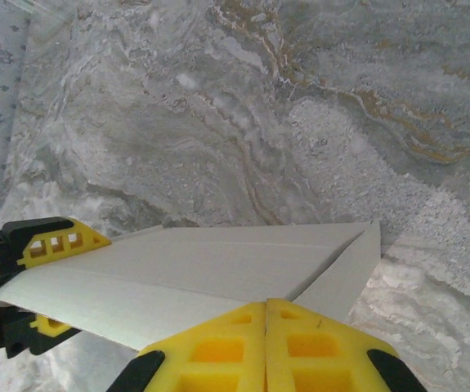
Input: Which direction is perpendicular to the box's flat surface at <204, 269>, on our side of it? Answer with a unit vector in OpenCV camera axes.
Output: [-0.13, -0.99, -0.09]
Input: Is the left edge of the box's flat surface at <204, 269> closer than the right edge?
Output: no
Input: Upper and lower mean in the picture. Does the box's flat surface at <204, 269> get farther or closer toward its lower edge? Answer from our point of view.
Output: closer
